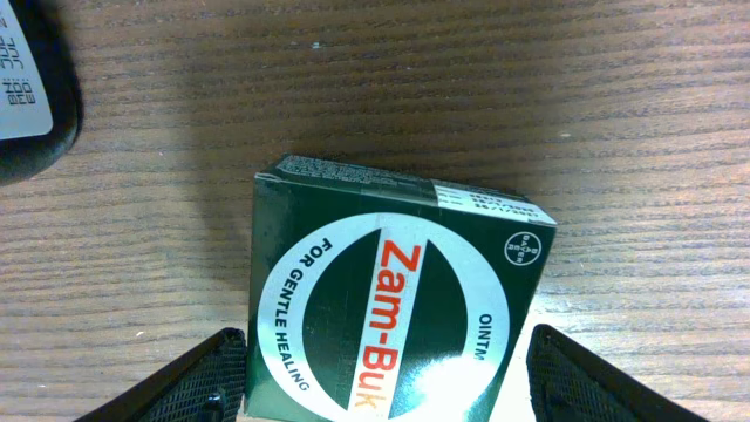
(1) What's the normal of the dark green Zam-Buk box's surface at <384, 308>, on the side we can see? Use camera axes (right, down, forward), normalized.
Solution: [-0.01, 0.26, -0.97]
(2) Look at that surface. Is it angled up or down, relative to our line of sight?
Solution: Down.
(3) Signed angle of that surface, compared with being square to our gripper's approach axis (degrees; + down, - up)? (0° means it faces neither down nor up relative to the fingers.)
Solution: -11
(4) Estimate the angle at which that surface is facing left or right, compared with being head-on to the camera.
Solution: Right by 1 degree.
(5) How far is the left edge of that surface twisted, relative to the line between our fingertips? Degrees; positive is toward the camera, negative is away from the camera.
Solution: 0
